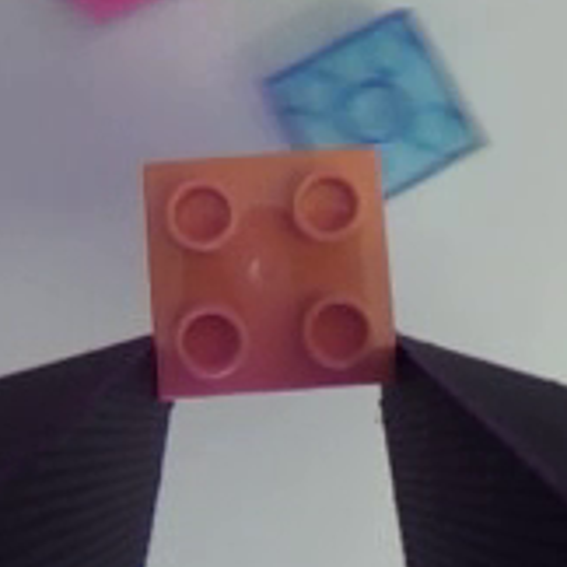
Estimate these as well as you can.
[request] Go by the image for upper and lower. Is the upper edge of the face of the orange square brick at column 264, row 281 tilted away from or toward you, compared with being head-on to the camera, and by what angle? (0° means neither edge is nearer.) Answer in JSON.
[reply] {"direction": "toward", "degrees": 2}
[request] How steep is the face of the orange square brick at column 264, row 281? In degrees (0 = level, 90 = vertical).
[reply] 3 degrees
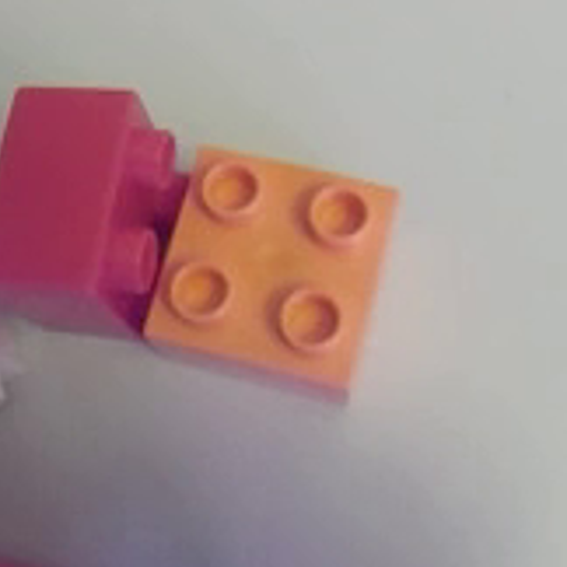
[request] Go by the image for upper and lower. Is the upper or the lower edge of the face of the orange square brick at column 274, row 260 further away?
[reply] upper
